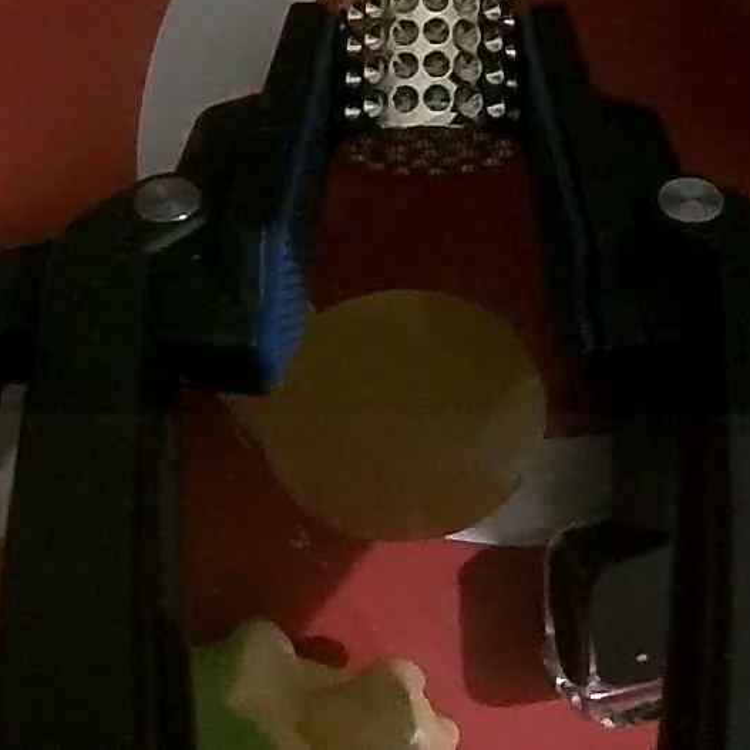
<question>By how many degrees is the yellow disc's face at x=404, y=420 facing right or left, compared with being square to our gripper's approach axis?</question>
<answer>13 degrees right</answer>
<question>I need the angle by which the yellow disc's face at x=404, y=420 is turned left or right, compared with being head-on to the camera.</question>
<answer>9 degrees right</answer>
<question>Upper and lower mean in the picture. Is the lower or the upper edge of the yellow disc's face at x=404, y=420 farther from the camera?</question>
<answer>Lower</answer>
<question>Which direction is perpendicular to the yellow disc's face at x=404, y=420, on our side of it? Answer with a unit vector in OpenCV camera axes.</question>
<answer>(0.13, 0.20, -0.97)</answer>
